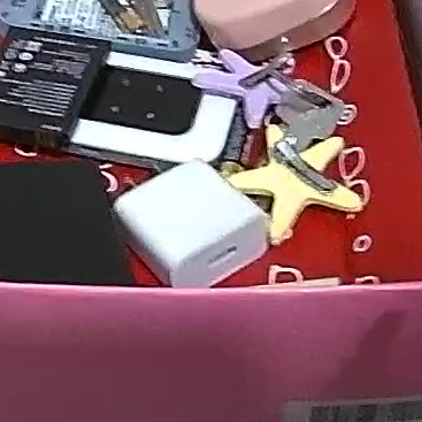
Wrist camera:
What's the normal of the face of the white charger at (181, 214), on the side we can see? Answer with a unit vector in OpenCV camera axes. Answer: [-0.10, -0.65, -0.75]
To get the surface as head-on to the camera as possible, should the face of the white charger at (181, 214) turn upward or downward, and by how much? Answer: Turn it downward by 41 deg.
